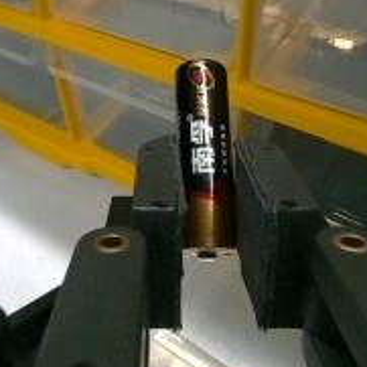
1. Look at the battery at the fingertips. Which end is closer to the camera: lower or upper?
The lower end
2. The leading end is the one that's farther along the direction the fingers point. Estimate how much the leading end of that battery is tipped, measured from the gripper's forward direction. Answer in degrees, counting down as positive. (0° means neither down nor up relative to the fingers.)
-48
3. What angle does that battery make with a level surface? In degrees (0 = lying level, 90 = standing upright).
22 deg
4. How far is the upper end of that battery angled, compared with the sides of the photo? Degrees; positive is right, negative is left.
-4
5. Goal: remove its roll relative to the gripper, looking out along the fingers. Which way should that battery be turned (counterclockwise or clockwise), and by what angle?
Turn it 3 deg clockwise
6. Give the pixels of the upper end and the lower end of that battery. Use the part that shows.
[199, 59] and [212, 256]
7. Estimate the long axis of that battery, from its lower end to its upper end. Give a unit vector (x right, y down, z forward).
x=-0.04, y=-0.95, z=0.32
